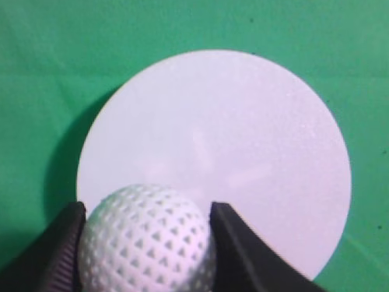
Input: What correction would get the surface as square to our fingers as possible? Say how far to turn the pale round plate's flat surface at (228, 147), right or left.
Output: Turn it right by 2°
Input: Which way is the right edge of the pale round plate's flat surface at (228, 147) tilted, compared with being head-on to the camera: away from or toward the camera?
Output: Away
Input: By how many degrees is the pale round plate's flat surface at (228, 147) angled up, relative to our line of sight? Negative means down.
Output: -4
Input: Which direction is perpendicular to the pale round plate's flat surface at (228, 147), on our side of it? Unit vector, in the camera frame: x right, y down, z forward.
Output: x=0.10, y=0.06, z=-0.99
